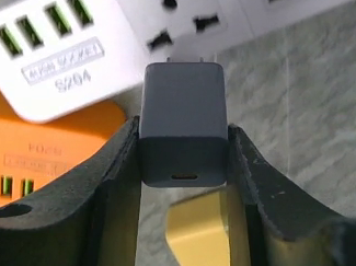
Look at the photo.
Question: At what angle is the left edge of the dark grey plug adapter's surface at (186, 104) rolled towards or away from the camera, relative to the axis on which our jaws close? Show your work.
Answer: Normal (right, down, forward): (-0.03, -0.60, -0.80)
Line between the fingertips: (1.00, 0.02, -0.07)
Result: Towards by 1°

